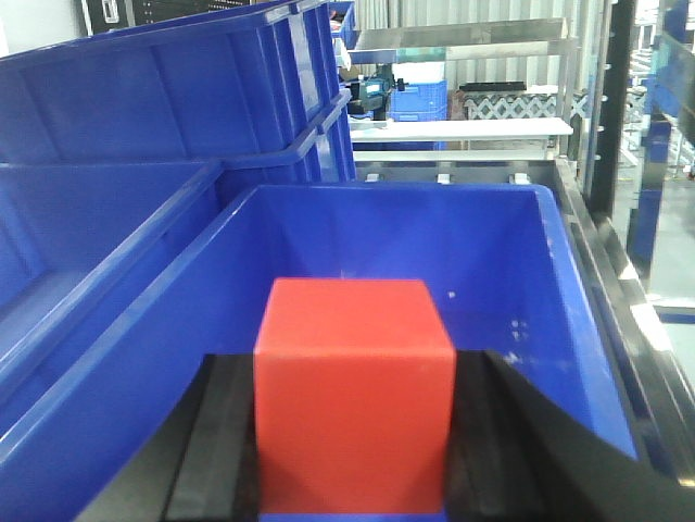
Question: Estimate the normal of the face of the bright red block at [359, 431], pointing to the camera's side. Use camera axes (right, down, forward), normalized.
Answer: (0.10, 0.41, -0.91)

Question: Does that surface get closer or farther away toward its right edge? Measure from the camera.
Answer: Farther away.

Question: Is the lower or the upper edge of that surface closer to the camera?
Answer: The upper edge.

